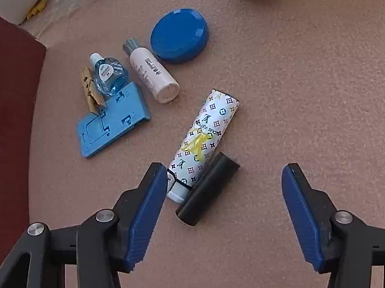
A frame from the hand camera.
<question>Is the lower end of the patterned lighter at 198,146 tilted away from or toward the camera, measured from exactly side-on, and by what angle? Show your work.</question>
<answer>Ends: lower 169,198; upper 227,94
Axis, upper to lower (right, down, forward): x=-0.48, y=0.87, z=0.05
Result: away from the camera by 3 degrees</answer>
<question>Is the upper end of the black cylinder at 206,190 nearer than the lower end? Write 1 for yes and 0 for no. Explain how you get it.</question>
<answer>Ends: upper 229,157; lower 184,222
Axis, lower to upper (right, down, forward): x=0.55, y=-0.83, z=-0.09
Result: 1</answer>
